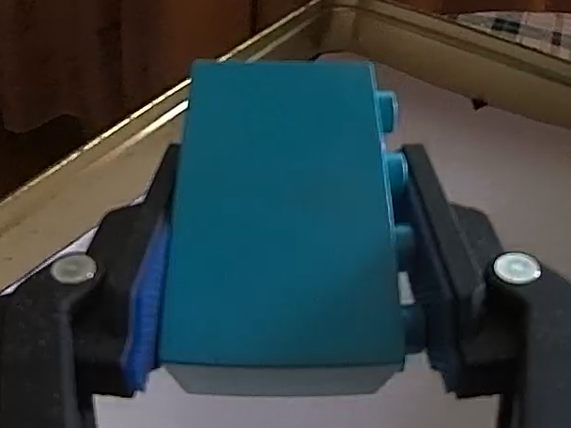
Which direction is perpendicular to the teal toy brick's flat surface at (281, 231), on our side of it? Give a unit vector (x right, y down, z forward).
(-0.01, -0.48, -0.88)
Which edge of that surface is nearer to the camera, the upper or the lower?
lower
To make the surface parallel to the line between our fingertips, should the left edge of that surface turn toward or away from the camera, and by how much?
turn it 1 degree toward the camera
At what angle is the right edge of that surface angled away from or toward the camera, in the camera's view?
1 degree toward
